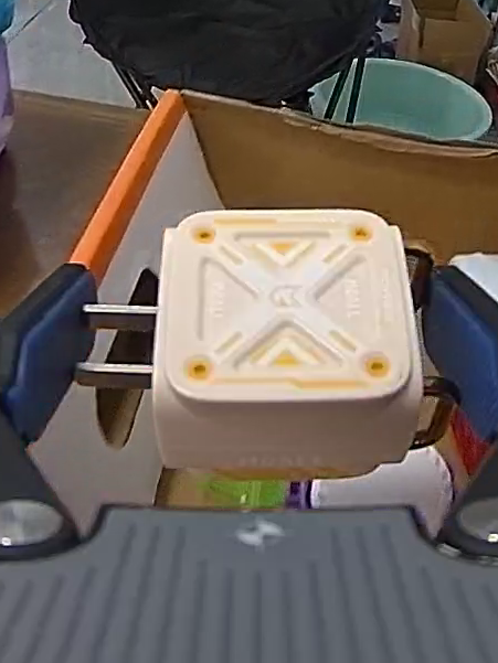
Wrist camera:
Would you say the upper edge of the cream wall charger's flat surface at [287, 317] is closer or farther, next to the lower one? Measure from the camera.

Farther

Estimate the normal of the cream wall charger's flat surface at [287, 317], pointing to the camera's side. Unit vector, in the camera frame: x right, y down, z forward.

x=-0.04, y=-0.55, z=-0.83

